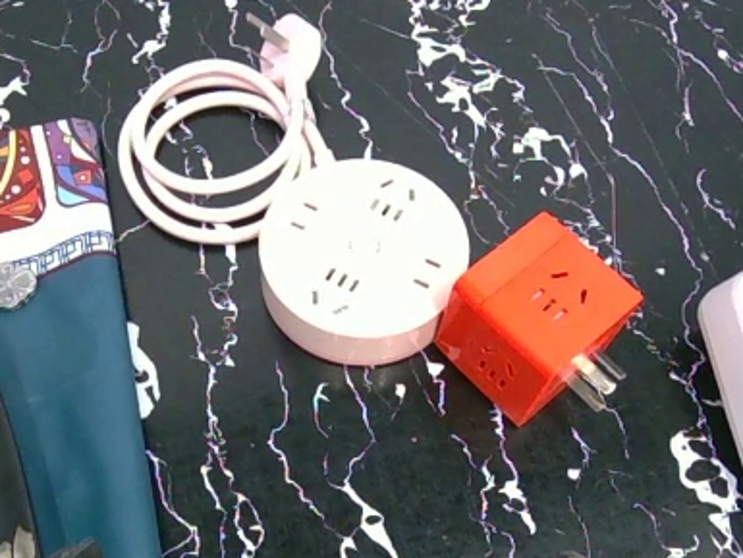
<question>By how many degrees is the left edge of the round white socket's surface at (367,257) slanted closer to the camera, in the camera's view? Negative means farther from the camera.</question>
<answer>4</answer>
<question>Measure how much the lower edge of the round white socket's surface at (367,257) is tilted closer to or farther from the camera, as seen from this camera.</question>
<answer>34 deg closer.</answer>
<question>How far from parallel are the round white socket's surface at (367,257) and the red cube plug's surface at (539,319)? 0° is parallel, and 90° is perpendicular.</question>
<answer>1 deg.</answer>
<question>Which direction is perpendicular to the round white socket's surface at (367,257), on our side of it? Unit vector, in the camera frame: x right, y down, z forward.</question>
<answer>x=0.06, y=-0.54, z=-0.84</answer>
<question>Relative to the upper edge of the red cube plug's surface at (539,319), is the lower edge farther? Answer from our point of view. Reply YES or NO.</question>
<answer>NO</answer>
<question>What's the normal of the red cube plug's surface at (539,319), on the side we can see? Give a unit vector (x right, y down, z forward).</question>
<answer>x=0.06, y=-0.54, z=-0.84</answer>
